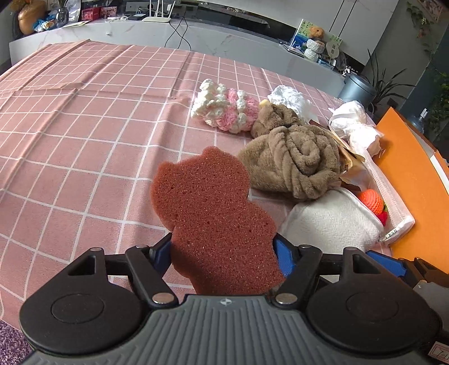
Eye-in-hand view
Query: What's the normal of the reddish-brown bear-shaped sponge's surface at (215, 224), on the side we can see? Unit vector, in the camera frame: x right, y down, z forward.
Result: [0.04, -0.50, -0.87]
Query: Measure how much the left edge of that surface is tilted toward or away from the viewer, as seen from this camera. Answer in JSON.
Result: {"direction": "none", "degrees": 0}
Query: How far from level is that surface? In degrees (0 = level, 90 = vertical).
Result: 15 deg.
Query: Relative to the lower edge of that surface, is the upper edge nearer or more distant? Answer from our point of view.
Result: More distant.
